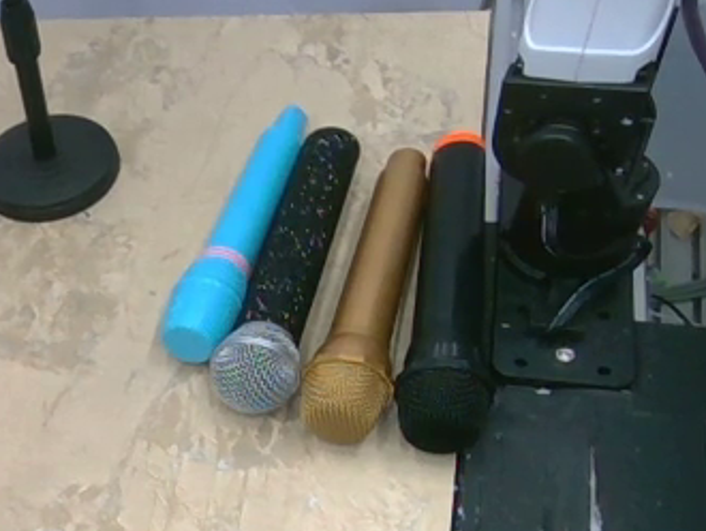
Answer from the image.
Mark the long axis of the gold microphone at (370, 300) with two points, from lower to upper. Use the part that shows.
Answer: (332, 442) and (410, 148)
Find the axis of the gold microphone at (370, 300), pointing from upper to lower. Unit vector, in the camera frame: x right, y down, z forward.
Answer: x=-0.15, y=0.65, z=-0.75
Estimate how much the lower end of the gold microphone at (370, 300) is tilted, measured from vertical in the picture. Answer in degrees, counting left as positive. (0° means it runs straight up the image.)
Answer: 15
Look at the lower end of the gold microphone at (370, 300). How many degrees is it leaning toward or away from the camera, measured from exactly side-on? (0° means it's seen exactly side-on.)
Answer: 48 degrees toward.
